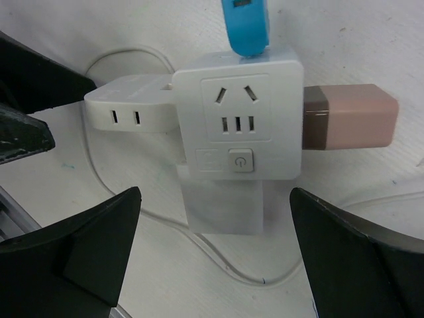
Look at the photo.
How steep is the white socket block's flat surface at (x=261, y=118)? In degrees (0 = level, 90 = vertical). 21°
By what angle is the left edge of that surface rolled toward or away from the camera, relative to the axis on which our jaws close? Away from the camera by 14°
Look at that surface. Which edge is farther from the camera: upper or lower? The lower edge
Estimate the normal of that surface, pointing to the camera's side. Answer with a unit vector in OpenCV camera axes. x=-0.27, y=0.45, z=-0.85
